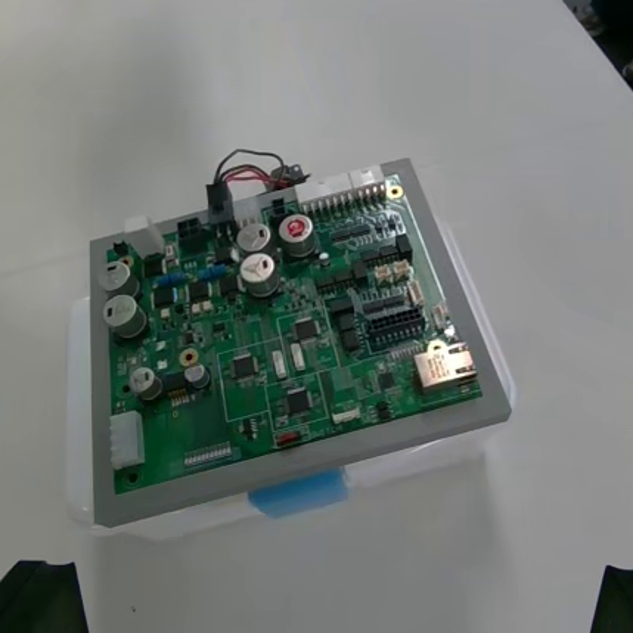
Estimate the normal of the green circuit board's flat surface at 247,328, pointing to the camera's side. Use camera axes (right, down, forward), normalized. (-0.15, -0.46, -0.87)
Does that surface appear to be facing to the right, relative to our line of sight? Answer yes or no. no
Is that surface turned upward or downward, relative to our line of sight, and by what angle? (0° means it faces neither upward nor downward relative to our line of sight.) upward by 27°
